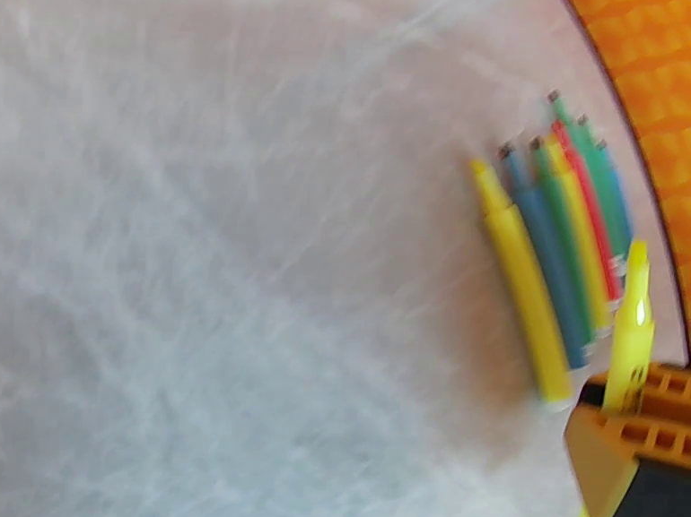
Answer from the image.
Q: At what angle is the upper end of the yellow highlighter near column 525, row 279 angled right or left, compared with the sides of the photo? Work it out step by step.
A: Ends: upper column 476, row 159; lower column 560, row 404
Result: Left by 19 degrees.
